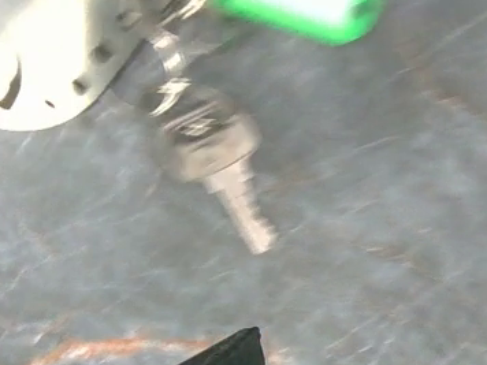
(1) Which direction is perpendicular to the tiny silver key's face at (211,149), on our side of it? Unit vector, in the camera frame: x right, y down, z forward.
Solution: x=0.16, y=0.44, z=-0.88
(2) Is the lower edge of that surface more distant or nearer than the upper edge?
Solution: more distant
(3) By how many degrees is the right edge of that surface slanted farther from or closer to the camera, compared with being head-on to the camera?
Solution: 7 deg farther
